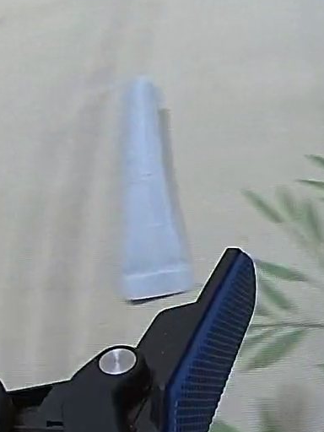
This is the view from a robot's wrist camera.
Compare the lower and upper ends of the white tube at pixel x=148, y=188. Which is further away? Upper.
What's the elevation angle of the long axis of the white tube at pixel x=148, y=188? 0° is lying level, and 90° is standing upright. 3 degrees.
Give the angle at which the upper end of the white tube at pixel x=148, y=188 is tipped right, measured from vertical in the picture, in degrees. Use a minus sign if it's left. -6
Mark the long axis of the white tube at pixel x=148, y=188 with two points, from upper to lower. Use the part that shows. x=140, y=76 and x=164, y=298
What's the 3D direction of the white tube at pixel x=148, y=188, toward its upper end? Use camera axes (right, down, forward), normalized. x=-0.11, y=-0.81, z=0.58
